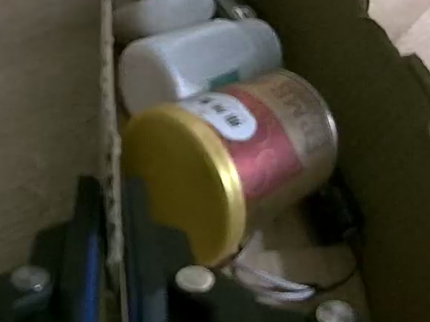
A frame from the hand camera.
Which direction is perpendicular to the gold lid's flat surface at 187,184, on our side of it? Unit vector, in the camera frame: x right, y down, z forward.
(-0.60, 0.25, -0.76)
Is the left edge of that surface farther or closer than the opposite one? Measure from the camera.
Farther.
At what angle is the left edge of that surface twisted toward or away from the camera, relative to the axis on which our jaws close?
51 degrees away from the camera.
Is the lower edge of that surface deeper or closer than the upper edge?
Deeper.
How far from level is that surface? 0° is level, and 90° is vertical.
77 degrees.
